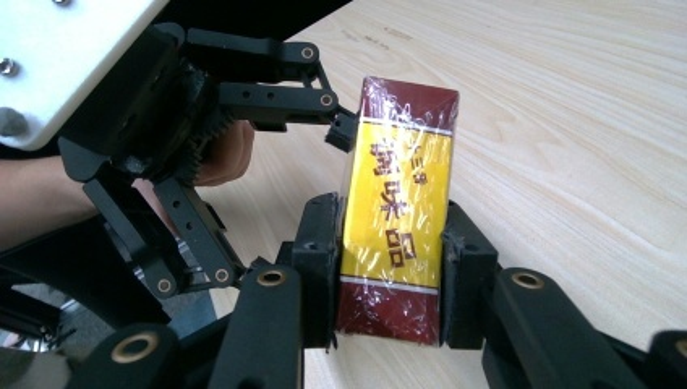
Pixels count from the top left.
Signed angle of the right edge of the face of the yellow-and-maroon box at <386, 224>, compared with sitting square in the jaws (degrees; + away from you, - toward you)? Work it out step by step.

Normal (right, down, forward): (-0.04, -0.19, -0.98)
Line between the fingertips: (1.00, 0.01, 0.01)
Result: -3

